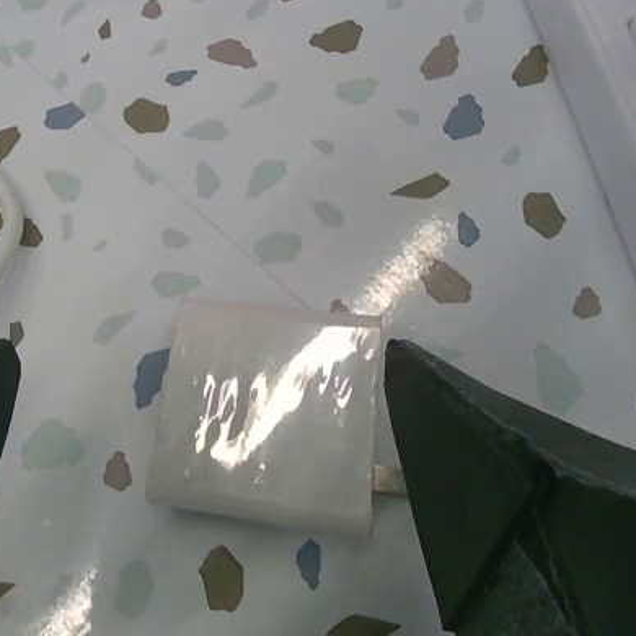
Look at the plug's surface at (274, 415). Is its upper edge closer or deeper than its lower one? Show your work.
Normal (right, down, forward): (-0.03, -0.29, -0.96)
Result: Deeper
